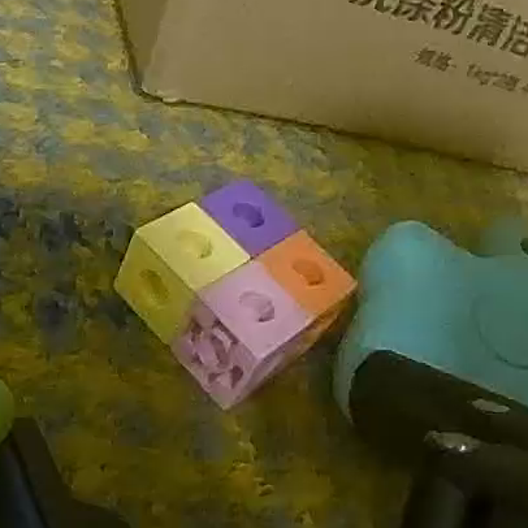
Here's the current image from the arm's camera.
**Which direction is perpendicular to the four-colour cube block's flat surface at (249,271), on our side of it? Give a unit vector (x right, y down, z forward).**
(0.38, -0.66, -0.65)

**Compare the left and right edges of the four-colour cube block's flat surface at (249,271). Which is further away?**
The right edge.

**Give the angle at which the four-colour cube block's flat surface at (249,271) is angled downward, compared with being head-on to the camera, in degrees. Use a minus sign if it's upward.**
-44

